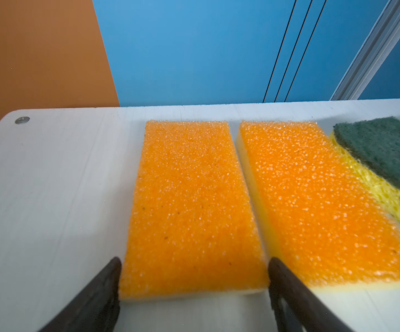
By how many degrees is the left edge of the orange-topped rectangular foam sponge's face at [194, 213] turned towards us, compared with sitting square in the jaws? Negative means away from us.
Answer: 3
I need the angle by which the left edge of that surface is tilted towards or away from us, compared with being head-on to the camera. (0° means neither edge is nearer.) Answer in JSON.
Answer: {"direction": "towards", "degrees": 3}
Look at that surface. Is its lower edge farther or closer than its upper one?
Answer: closer
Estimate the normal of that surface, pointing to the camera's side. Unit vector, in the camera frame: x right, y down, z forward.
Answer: x=0.08, y=-0.68, z=-0.73
